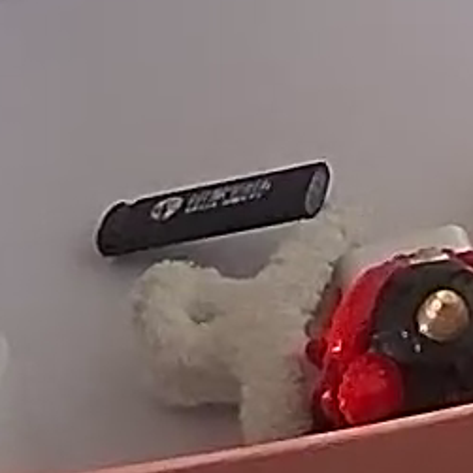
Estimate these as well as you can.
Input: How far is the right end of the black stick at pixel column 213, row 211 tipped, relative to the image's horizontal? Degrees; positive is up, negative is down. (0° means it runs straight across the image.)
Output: 11
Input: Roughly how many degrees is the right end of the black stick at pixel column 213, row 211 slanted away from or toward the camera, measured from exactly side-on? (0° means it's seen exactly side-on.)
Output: toward by 30 degrees
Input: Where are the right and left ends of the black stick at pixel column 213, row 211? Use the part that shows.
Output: column 333, row 186 and column 93, row 234
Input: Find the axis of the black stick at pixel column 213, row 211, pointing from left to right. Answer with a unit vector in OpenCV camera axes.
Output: (0.86, -0.17, -0.48)
